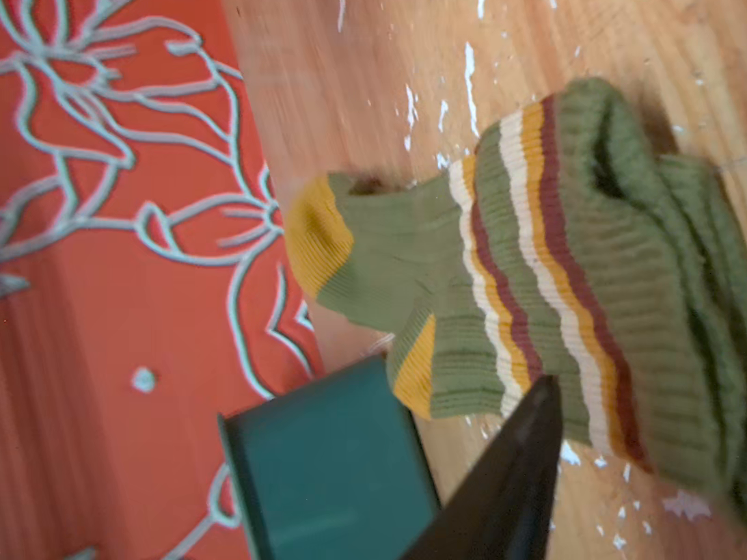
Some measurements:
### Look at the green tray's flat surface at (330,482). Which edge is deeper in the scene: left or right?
the right edge

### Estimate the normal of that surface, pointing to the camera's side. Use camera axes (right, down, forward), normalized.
(0.25, -0.22, -0.94)

